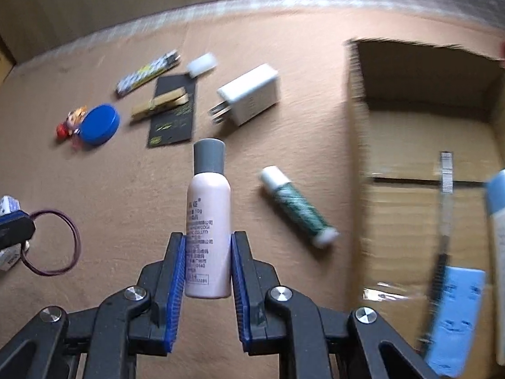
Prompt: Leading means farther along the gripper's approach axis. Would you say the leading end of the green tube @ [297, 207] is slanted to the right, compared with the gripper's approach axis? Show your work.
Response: Ends: upper [262, 169]; lower [330, 245]
Axis, lower to upper (right, down, forward): [-0.60, -0.69, 0.40]
Fingers: [-0.16, -0.33, 0.93]
Result: No

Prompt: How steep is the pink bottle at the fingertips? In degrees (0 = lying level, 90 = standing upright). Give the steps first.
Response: Ends: upper [209, 138]; lower [206, 298]
Axis, lower to upper (right, down, forward): [-0.05, -0.93, 0.37]
Up: [-0.15, -0.39, -0.91]
Result: 2 deg

